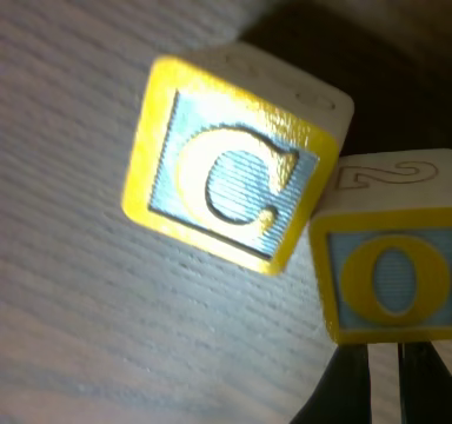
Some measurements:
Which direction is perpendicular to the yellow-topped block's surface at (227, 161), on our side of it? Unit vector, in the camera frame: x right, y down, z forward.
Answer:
[-0.33, 0.43, -0.84]
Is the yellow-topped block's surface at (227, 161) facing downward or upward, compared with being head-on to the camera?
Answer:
Down
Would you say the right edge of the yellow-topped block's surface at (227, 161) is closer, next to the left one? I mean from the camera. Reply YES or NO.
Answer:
YES
